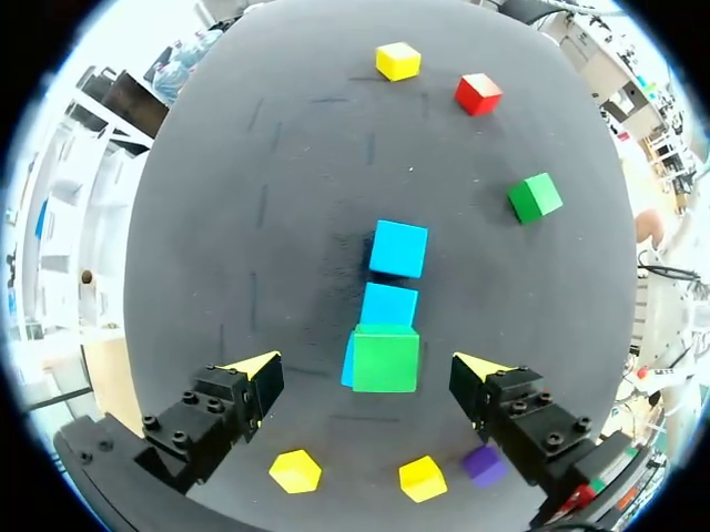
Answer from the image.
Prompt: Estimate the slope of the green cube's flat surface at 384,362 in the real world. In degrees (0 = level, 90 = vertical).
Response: 2°

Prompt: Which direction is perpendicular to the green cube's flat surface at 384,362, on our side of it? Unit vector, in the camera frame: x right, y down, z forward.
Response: [-0.09, -0.10, -0.99]

